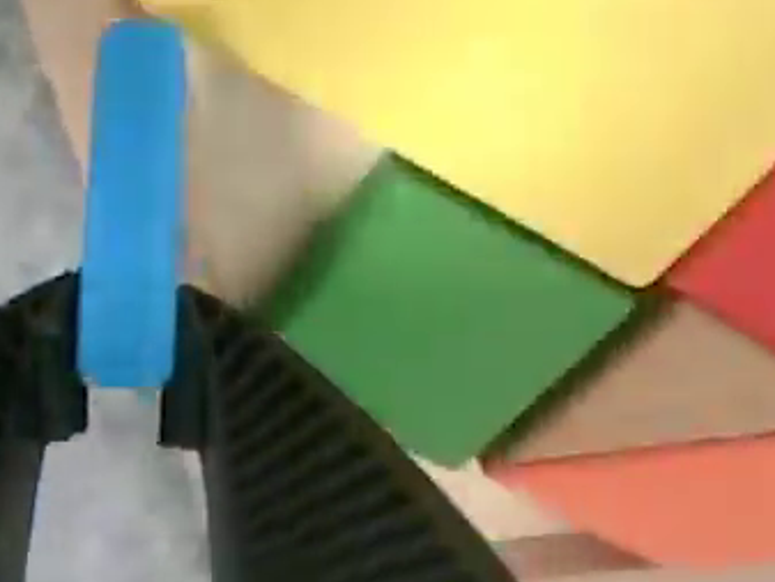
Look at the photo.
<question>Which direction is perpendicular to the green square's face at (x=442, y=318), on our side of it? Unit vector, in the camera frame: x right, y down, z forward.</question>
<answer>(0.12, 0.60, -0.79)</answer>
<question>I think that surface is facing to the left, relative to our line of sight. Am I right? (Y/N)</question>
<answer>N</answer>
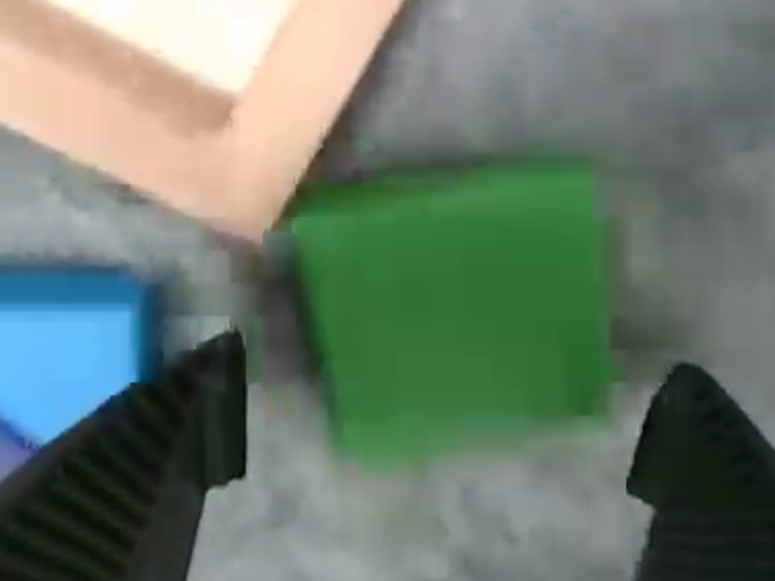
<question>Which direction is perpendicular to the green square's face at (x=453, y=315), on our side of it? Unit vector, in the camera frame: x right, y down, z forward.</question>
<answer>(0.09, 0.48, -0.87)</answer>
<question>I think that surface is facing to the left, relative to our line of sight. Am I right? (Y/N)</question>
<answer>N</answer>
